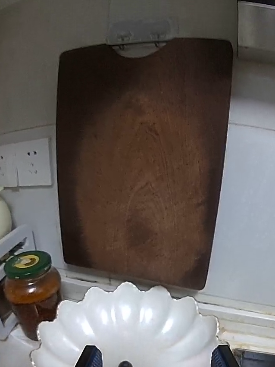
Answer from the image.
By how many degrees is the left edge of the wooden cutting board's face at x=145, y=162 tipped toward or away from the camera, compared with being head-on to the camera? 18 deg away.
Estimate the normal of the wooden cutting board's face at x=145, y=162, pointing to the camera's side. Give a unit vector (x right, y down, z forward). [-0.34, 0.17, -0.92]
